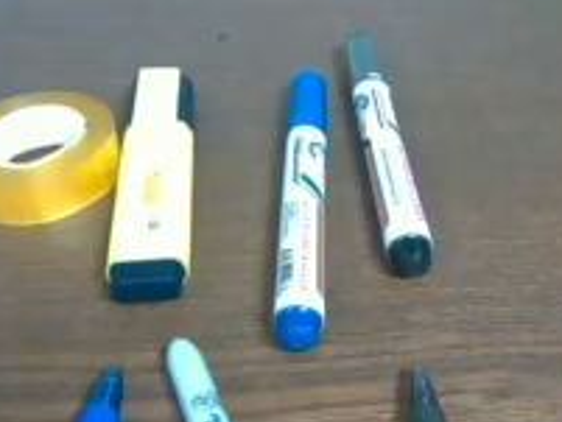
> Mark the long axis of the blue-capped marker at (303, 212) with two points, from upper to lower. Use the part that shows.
(308, 70) and (298, 350)
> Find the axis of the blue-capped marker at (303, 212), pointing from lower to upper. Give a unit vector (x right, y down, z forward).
(0.04, -0.67, 0.74)
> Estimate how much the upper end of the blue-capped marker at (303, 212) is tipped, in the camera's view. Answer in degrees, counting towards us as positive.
-49
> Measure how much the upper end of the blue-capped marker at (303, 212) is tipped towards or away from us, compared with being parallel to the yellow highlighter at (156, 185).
0 degrees.
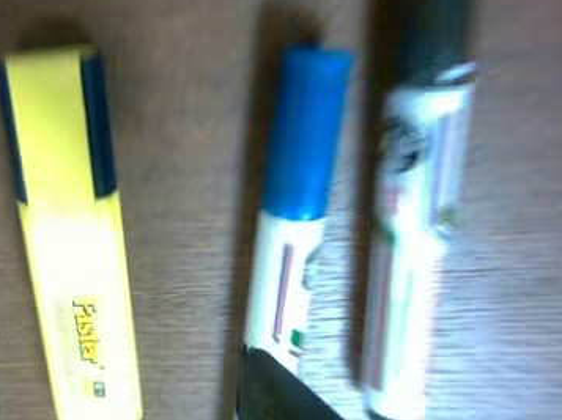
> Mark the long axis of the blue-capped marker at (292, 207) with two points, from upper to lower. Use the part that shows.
(314, 47) and (269, 367)
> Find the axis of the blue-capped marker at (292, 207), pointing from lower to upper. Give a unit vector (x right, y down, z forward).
(0.12, -0.91, -0.40)
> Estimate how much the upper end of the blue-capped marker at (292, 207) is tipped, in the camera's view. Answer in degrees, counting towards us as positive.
25
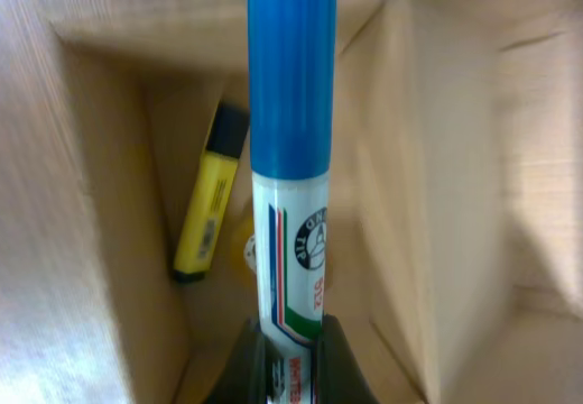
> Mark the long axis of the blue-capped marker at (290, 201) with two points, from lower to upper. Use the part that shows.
(290, 402) and (290, 0)
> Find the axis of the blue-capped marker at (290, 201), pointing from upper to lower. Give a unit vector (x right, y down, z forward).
(0.00, 0.96, 0.27)
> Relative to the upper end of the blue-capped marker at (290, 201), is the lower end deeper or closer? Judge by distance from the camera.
Deeper.
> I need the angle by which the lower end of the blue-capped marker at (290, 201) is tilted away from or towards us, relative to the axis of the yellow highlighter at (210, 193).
10 degrees away from us.
